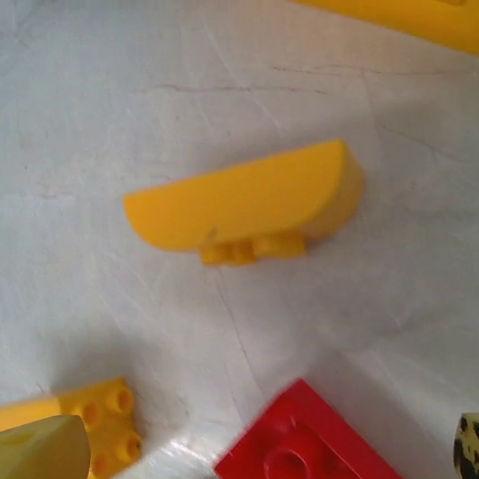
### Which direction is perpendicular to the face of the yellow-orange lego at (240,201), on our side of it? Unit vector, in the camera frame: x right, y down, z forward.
[-0.40, -0.07, -0.91]

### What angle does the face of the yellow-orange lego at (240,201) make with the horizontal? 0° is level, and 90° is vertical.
0 deg

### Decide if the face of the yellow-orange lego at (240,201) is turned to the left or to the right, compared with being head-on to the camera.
left

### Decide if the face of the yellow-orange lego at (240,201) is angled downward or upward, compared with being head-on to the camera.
up

